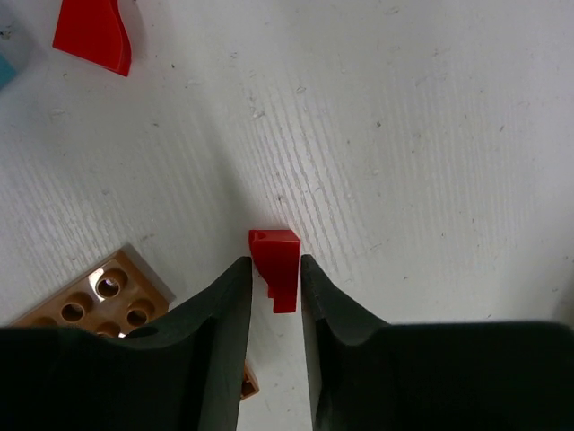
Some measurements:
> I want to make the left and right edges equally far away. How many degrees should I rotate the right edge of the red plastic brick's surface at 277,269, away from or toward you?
Turn it toward me by 6°.
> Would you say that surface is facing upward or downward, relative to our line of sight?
Downward.
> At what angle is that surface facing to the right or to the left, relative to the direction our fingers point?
To the right by 8°.
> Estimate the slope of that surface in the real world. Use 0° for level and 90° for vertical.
10°.
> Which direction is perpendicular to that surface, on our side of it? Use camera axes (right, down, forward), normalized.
(0.11, 0.38, -0.92)
